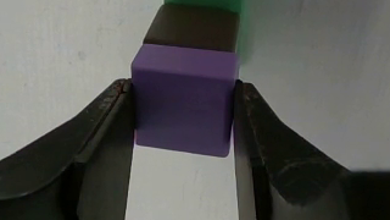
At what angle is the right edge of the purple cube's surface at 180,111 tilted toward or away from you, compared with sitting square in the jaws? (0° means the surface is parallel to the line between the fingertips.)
8° toward me
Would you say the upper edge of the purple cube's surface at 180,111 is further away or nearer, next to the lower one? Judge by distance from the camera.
nearer
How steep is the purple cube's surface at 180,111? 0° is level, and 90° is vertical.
5°
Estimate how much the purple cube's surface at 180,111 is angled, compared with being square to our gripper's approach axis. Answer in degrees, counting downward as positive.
-22
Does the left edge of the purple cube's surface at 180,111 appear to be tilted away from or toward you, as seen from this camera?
away from me
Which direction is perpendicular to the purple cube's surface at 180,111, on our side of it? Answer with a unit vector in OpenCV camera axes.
(-0.15, 0.60, -0.79)
